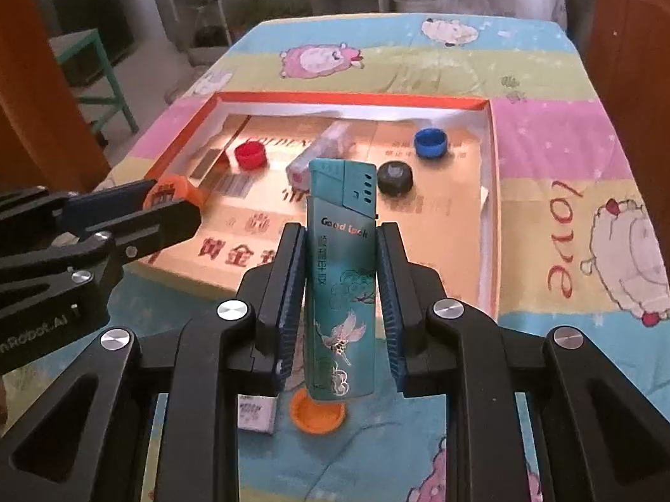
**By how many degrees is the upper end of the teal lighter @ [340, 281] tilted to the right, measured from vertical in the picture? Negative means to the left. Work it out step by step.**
Ends: upper [342, 159]; lower [339, 401]
Result: 1

